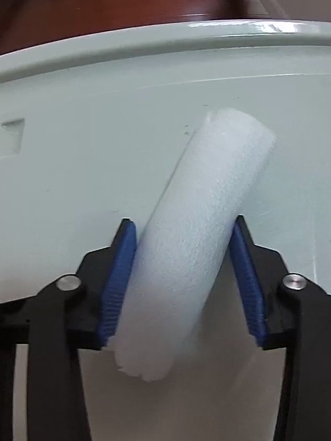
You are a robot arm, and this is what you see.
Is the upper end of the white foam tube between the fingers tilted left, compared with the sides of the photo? Nope
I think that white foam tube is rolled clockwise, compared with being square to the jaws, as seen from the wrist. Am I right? Yep
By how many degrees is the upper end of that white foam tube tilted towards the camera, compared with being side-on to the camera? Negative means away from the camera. -5
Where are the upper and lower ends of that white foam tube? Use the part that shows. (237,110) and (130,375)
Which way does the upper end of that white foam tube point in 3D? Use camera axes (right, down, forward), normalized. (0.38, -0.92, 0.12)
